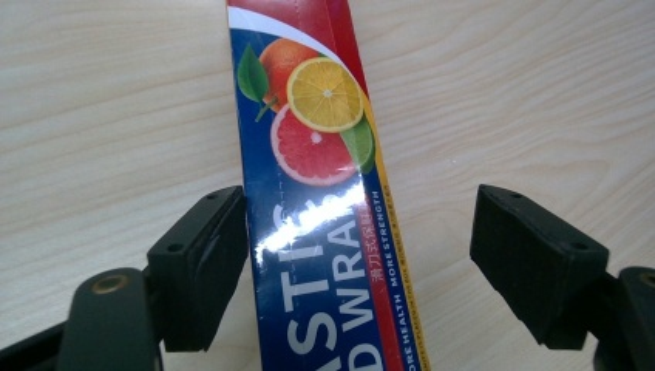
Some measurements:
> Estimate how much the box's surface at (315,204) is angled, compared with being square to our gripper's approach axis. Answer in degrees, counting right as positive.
8
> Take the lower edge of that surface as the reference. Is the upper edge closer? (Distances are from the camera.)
no
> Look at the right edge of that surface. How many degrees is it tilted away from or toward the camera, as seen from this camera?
away by 5 degrees
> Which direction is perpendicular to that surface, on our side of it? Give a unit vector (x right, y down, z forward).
x=0.11, y=-0.31, z=-0.94
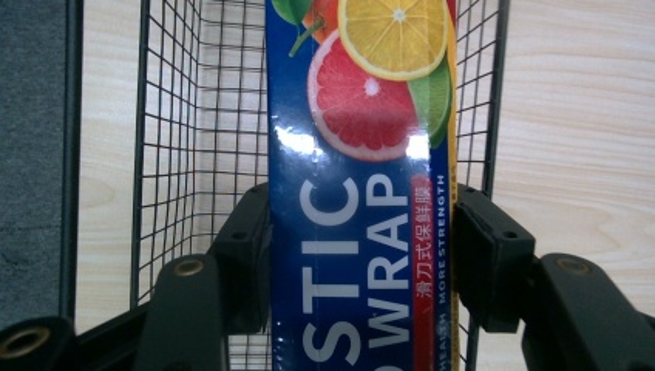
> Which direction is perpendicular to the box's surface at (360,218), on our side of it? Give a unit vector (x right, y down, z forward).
x=-0.03, y=-0.06, z=-1.00
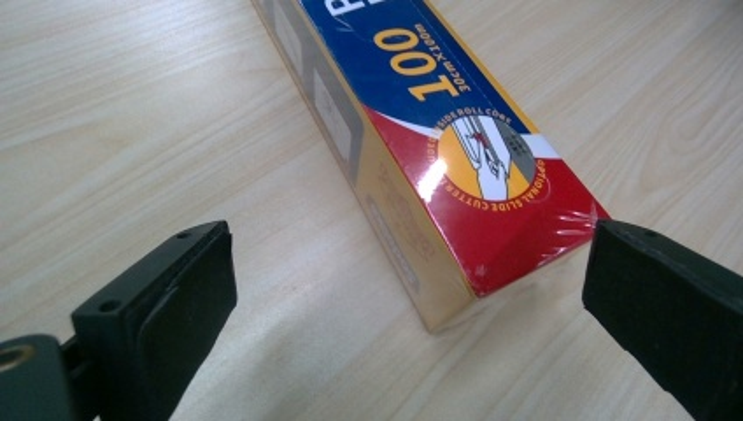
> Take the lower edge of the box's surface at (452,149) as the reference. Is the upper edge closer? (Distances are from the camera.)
no
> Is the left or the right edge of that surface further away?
right
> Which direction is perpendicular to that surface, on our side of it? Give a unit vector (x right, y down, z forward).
x=0.09, y=-0.42, z=-0.90
